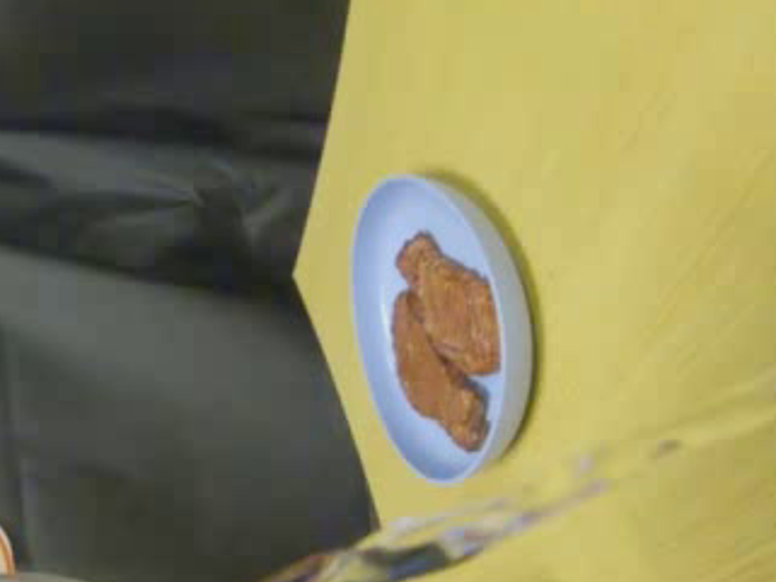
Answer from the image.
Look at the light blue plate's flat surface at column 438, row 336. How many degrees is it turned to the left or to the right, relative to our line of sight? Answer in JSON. {"direction": "left", "degrees": 60}
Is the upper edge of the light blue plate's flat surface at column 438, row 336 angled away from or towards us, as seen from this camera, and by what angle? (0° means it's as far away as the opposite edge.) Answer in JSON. {"direction": "away", "degrees": 1}
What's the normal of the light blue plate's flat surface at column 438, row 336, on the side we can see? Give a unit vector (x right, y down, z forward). (-0.90, -0.01, -0.44)
